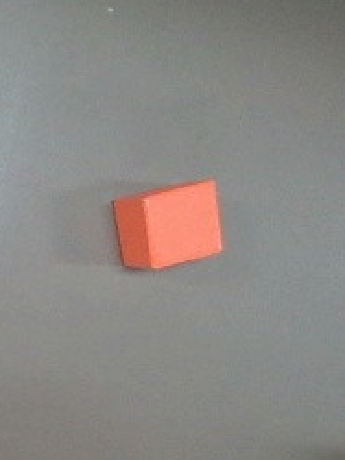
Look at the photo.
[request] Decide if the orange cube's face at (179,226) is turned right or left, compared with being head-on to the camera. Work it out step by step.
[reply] Normal (right, down, forward): [0.46, 0.00, -0.89]
Result: Right.
